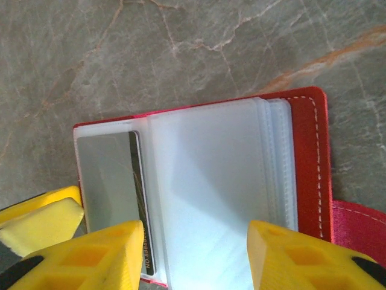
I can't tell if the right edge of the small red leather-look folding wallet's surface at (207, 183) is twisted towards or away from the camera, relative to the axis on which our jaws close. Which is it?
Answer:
towards the camera
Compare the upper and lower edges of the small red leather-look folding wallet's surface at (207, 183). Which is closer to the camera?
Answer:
the upper edge
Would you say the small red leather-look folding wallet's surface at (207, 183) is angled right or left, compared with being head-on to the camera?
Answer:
left
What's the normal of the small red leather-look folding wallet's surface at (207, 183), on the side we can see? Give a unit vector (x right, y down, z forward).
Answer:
[-0.58, 0.13, -0.80]
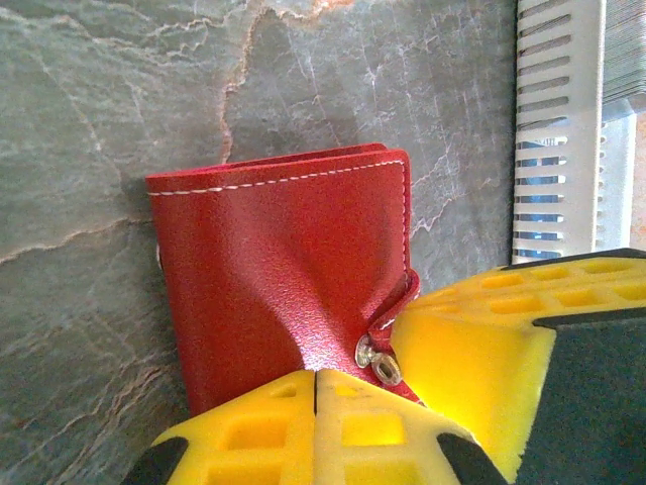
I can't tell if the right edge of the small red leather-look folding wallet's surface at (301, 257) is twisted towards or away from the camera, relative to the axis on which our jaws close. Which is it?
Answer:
away from the camera
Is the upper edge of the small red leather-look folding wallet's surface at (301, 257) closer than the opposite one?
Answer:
yep
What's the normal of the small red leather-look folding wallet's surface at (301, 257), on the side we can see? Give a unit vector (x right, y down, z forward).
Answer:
[0.69, 0.12, -0.72]
